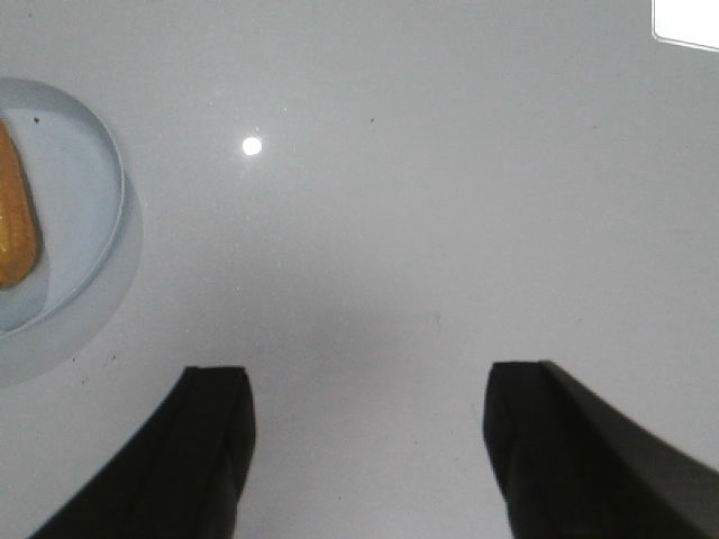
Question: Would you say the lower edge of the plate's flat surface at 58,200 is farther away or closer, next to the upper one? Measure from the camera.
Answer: closer

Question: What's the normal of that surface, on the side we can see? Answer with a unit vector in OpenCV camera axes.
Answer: (0.04, -0.31, -0.95)

